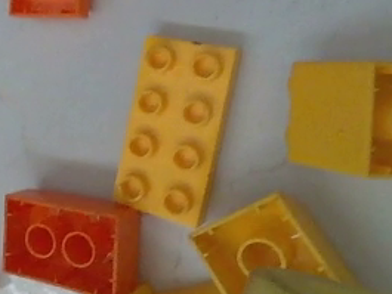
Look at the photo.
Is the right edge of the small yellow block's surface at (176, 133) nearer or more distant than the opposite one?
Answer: nearer
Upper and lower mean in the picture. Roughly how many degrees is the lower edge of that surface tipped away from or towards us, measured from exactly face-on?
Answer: 3° away from us
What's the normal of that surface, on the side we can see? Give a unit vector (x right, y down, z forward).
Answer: x=-0.27, y=0.08, z=-0.96
